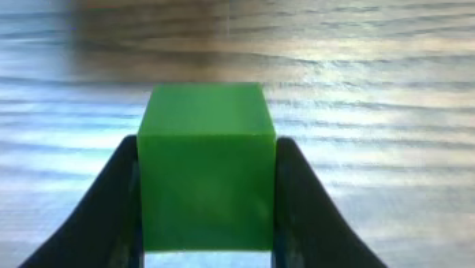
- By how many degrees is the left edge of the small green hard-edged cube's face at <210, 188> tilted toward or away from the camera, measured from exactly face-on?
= 1 degree toward
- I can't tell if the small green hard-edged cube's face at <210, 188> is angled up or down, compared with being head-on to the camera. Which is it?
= down
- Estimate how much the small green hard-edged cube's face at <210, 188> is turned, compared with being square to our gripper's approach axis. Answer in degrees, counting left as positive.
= -1
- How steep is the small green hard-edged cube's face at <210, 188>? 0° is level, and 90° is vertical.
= 9 degrees
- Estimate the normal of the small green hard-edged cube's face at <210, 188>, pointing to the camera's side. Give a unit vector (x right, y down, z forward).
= [0.07, 0.34, -0.94]
